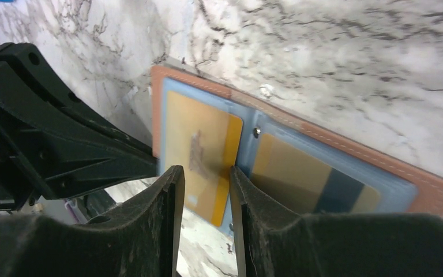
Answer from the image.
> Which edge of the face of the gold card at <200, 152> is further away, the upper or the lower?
lower
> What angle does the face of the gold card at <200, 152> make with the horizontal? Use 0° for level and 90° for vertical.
6°
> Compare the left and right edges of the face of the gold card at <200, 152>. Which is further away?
left
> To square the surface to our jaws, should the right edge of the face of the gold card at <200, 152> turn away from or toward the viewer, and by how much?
turn it 35° away from the viewer
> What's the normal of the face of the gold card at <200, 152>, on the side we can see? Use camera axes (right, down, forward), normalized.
x=-0.56, y=0.33, z=-0.76
